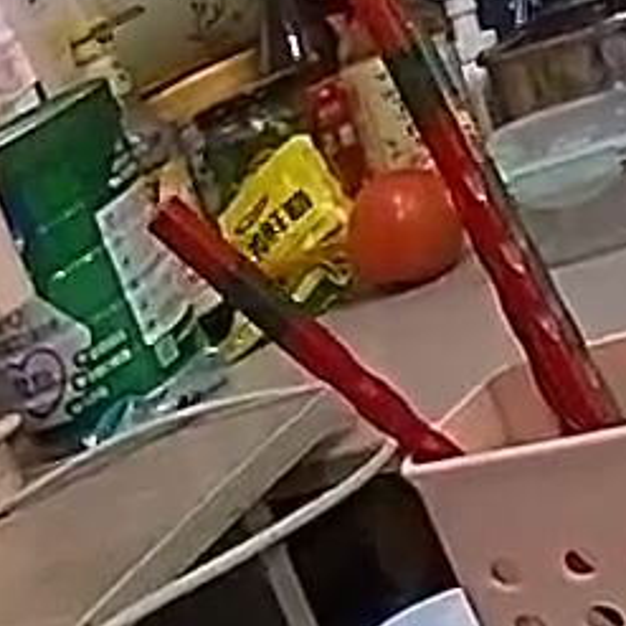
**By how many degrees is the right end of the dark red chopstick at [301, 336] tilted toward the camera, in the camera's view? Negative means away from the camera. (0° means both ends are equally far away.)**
-11

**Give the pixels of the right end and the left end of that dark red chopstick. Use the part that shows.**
[450, 467] and [155, 206]

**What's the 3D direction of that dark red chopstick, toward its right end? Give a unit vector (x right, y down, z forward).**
x=0.74, y=0.65, z=0.18

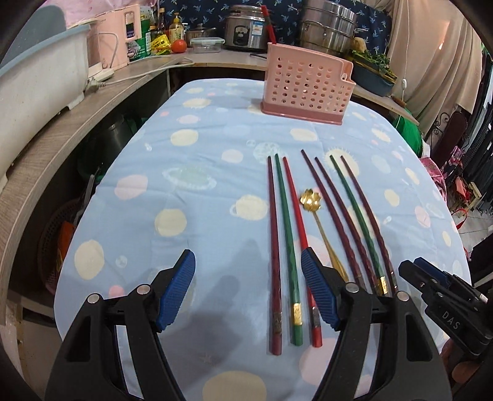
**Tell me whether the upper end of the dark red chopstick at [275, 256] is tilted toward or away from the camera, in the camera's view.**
Away from the camera

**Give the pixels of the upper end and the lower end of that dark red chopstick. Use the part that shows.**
[268, 156] and [276, 355]

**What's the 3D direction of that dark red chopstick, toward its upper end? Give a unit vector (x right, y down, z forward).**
x=0.03, y=-0.79, z=0.61

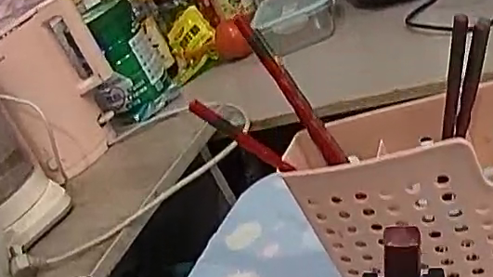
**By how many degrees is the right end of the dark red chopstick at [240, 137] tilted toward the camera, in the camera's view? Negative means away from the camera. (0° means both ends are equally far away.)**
-20

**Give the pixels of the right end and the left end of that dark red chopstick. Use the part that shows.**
[292, 172] and [188, 101]

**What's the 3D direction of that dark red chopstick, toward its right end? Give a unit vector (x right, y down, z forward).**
x=0.78, y=0.52, z=0.35

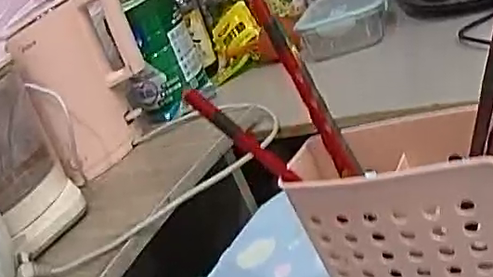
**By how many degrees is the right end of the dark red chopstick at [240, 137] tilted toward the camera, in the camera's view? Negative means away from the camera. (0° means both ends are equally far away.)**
-15

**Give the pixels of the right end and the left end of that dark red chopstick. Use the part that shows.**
[297, 183] and [185, 90]

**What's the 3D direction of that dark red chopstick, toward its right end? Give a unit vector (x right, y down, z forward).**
x=0.76, y=0.60, z=0.27

